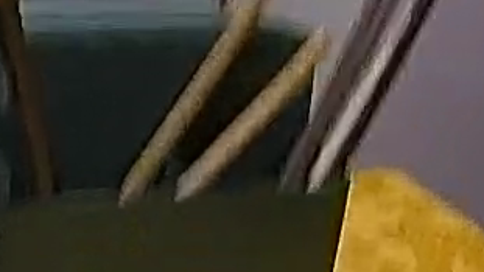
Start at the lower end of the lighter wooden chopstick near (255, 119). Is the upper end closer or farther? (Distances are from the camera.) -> Closer.
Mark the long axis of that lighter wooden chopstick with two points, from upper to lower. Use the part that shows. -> (329, 36) and (179, 201)
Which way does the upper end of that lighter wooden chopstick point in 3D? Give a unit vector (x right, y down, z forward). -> (0.67, -0.72, -0.19)
